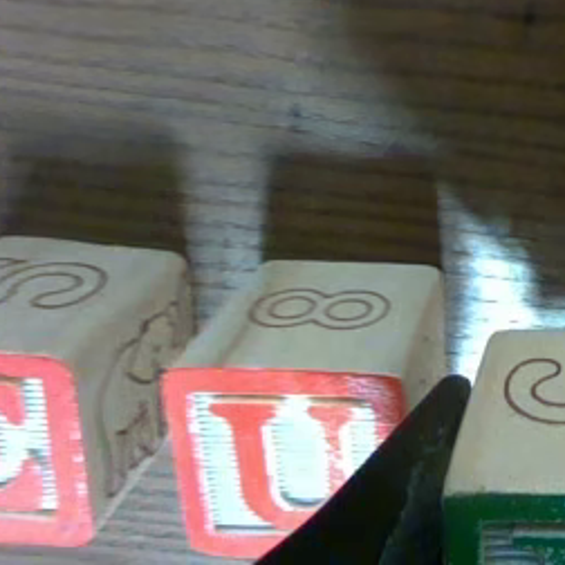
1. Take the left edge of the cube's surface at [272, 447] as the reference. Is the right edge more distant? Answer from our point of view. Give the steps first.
Normal (right, down, forward): (-0.35, 0.45, -0.82)
Result: No.
